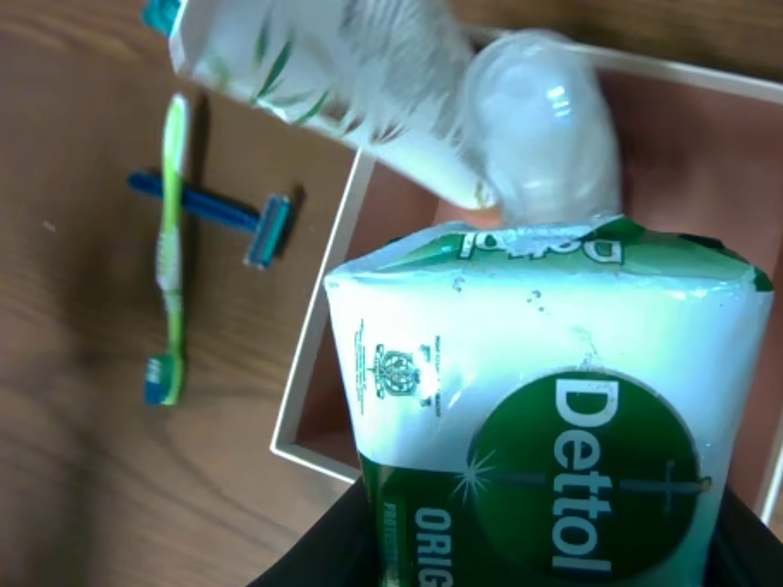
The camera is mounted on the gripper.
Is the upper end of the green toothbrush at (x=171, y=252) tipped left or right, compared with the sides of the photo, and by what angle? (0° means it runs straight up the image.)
0°

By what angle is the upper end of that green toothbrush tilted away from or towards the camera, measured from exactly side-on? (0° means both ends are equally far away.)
Away by 4°

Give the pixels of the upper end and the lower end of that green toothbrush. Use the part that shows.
(x=173, y=93) and (x=171, y=405)

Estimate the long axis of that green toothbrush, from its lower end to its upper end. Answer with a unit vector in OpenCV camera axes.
x=0.01, y=-1.00, z=0.01

